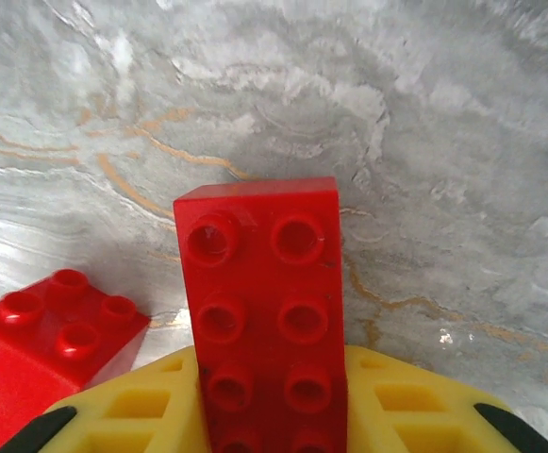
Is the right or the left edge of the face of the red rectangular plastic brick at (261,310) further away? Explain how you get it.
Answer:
Normal (right, down, forward): (-0.10, 0.21, -0.97)
Result: the left edge
